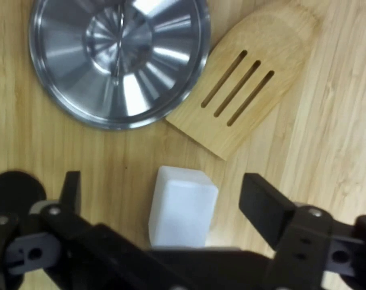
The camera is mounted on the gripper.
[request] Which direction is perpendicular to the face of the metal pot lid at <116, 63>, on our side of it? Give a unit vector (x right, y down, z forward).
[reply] (0.19, 0.28, -0.94)
